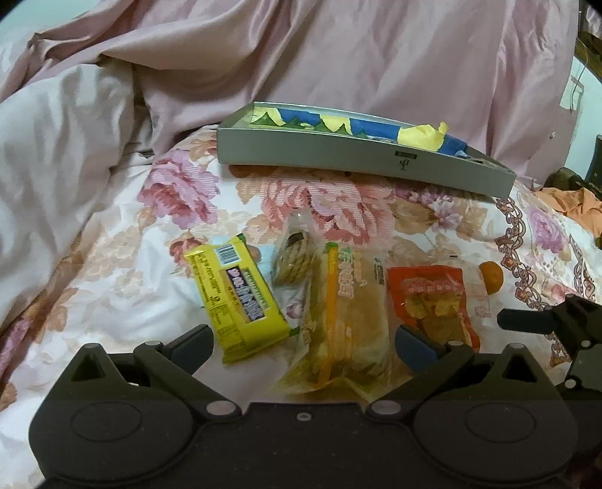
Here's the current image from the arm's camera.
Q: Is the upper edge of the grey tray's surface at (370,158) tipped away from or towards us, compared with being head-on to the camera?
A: Towards.
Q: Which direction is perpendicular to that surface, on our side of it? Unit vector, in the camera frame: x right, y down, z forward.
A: (0.02, 0.67, -0.74)
